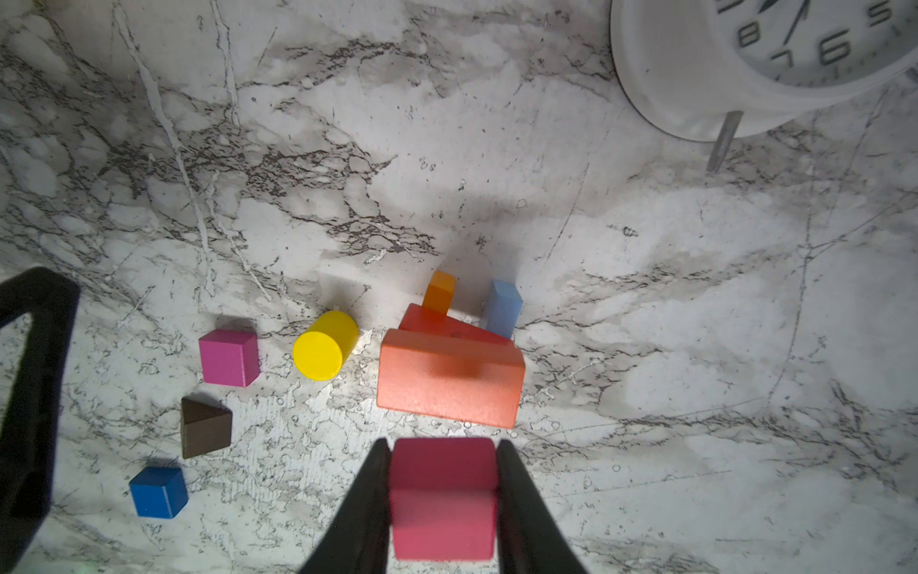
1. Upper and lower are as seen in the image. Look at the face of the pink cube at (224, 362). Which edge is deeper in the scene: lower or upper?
The lower edge.
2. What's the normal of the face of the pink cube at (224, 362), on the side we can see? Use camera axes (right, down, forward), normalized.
(-0.03, 0.28, -0.96)
